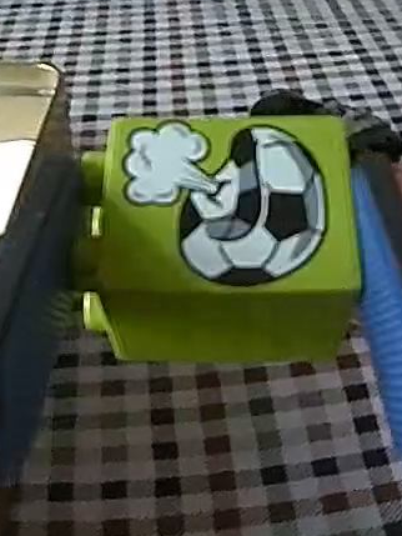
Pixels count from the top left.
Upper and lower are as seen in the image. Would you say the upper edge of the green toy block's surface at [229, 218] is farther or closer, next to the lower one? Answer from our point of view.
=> farther
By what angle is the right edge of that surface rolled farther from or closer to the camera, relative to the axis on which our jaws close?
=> 1° closer
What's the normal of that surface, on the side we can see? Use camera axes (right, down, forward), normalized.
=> (-0.02, -0.35, -0.94)
